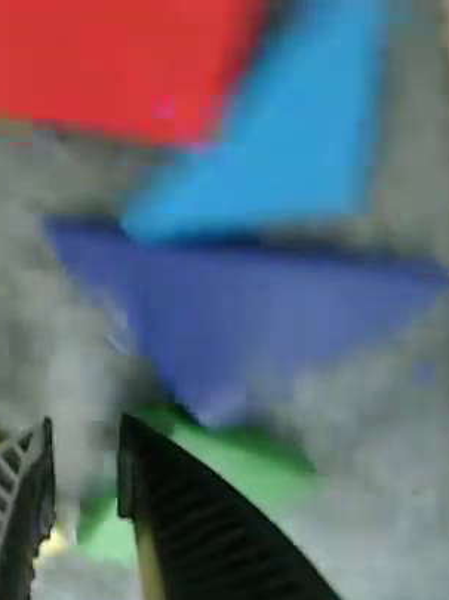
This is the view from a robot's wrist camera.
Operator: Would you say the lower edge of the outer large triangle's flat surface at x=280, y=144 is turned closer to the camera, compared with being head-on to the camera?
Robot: no
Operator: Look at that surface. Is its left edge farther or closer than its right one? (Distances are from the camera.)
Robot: closer
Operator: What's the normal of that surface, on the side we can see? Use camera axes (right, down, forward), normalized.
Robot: x=0.19, y=0.45, z=-0.87
